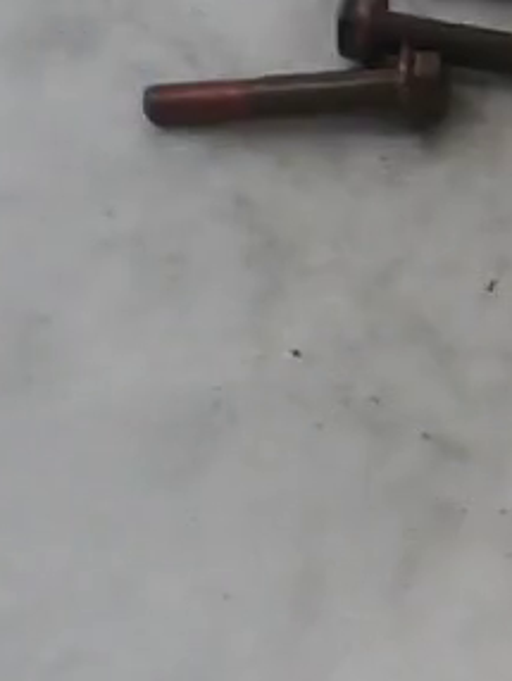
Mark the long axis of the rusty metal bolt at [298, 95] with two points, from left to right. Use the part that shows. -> [143, 106] and [447, 85]
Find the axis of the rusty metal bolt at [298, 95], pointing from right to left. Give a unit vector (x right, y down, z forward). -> x=-0.95, y=0.06, z=0.30
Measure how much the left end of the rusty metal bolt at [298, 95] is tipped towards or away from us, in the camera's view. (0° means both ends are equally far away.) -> Away by 15°.
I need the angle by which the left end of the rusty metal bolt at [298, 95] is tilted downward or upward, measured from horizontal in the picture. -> Down by 4°.
